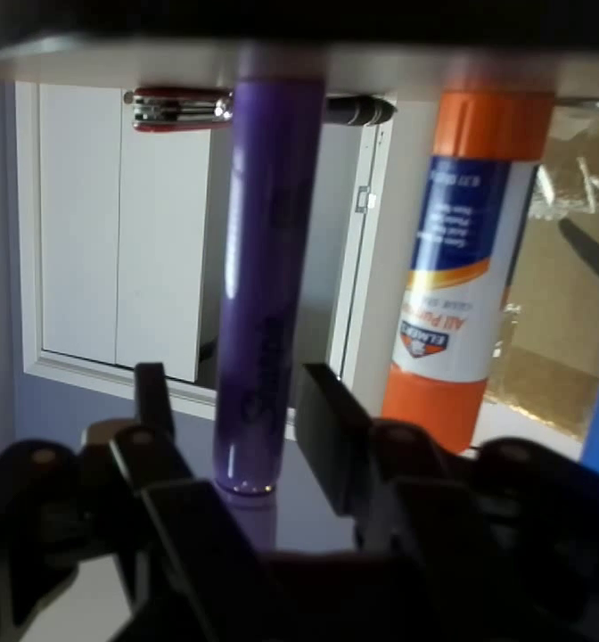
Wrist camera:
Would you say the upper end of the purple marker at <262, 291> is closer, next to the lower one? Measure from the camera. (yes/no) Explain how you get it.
Ends: upper <279, 79>; lower <245, 494>
Axis, lower to upper (right, down, forward): x=0.10, y=-0.91, z=-0.39
Result: yes
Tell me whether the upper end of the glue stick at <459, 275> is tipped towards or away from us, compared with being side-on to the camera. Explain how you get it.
Ends: upper <498, 92>; lower <422, 444>
Axis, lower to upper (right, down, forward): x=0.12, y=-0.94, z=-0.31
Result: towards us
